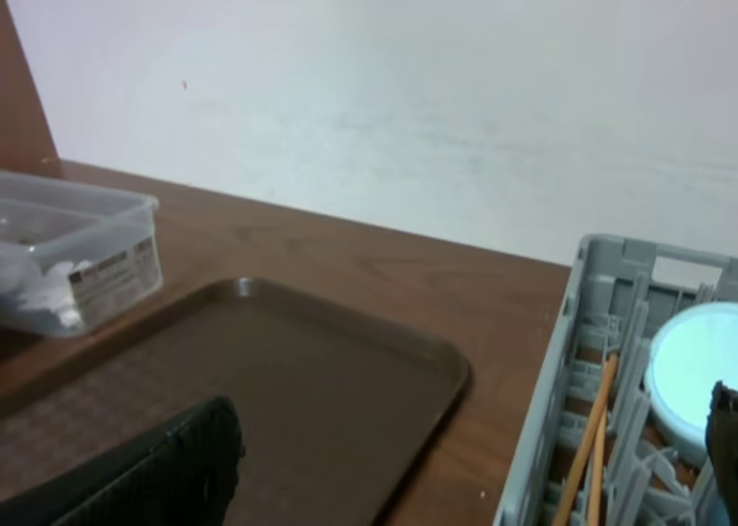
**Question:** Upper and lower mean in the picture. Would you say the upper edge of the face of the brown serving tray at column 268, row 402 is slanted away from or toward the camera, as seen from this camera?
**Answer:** Away from the camera

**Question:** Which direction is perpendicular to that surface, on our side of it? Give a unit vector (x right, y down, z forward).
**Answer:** [-0.02, -0.88, -0.47]

